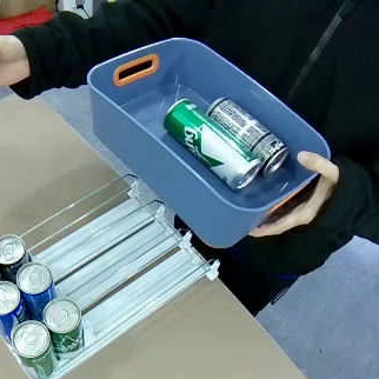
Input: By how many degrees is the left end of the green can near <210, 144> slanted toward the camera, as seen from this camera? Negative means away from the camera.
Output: -19
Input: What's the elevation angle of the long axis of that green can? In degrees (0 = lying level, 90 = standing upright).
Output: 4 degrees
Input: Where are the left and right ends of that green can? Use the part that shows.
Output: <168, 109> and <251, 180>
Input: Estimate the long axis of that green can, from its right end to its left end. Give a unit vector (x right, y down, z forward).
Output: [-0.70, -0.65, 0.29]
